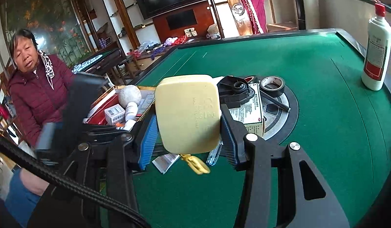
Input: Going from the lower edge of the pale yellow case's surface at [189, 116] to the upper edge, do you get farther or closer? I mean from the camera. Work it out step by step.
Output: Normal (right, down, forward): (0.04, 0.27, -0.96)
Result: Closer.
